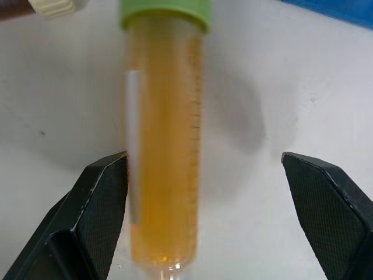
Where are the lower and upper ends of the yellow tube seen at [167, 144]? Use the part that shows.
[173, 279] and [161, 11]
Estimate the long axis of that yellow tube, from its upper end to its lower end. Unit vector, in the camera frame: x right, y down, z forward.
x=0.03, y=0.98, z=0.21
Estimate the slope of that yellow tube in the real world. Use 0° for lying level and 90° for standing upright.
7°
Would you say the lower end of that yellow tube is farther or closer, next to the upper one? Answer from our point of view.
farther
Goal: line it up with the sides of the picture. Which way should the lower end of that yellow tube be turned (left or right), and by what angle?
turn it left by 3°
